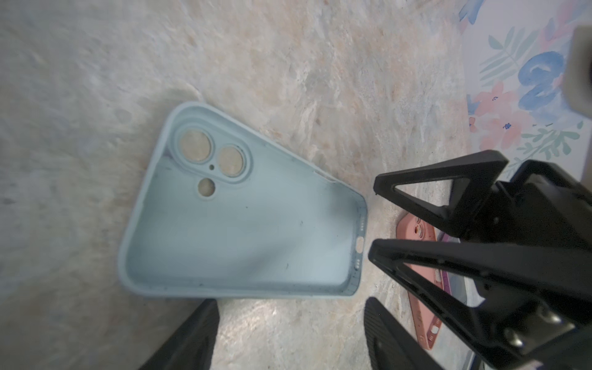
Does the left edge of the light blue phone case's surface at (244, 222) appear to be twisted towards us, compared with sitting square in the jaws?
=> yep
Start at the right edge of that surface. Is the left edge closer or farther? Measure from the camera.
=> closer
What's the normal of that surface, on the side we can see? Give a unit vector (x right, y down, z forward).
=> [0.64, -0.08, -0.76]
